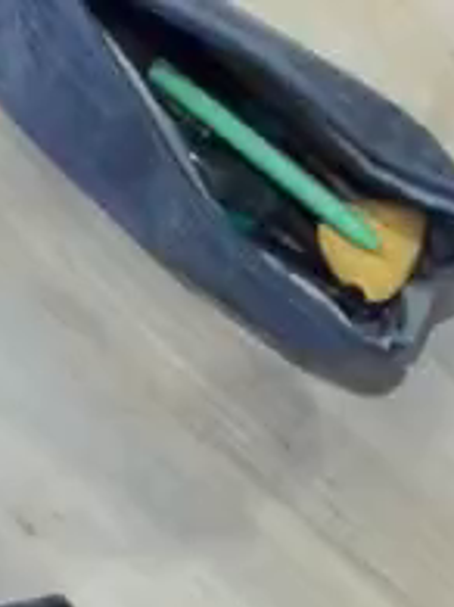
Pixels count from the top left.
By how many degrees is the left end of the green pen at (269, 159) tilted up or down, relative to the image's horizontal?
up by 39 degrees
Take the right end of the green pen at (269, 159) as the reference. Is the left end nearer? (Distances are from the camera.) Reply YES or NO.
NO
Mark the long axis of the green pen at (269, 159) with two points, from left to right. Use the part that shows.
(151, 65) and (379, 248)
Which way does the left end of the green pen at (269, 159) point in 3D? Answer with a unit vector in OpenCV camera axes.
[-0.78, -0.61, 0.15]
